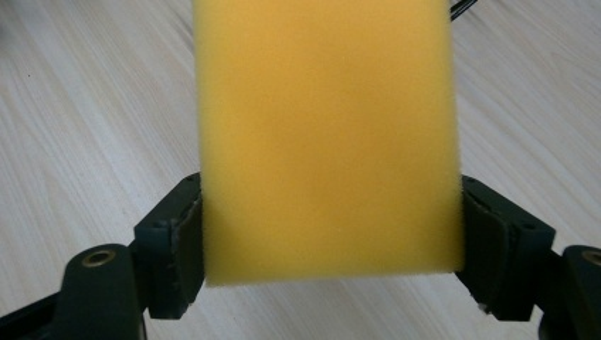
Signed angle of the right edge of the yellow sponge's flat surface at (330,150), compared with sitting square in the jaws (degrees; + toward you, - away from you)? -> 1
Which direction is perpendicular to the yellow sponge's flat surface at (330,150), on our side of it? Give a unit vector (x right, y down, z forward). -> (-0.01, -0.01, -1.00)
